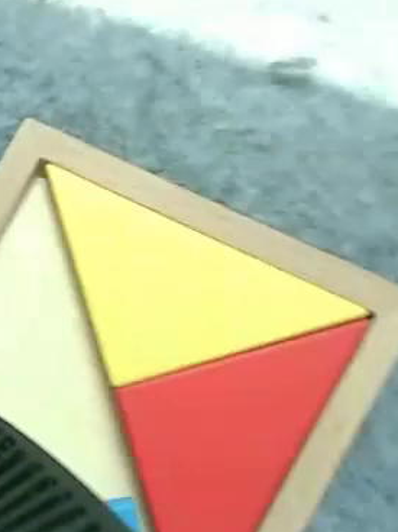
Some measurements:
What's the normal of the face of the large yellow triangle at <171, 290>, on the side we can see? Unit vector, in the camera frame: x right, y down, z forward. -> x=0.16, y=-0.15, z=-0.98
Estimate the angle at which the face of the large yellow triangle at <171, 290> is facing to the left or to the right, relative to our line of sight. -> 7° to the right.
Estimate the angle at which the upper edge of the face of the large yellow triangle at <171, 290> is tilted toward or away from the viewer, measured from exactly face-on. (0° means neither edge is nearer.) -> 7° away from the viewer.
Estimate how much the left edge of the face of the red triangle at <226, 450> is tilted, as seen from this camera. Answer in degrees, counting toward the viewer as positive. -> 11
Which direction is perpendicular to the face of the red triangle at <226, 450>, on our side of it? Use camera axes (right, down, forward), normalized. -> x=0.16, y=-0.14, z=-0.98
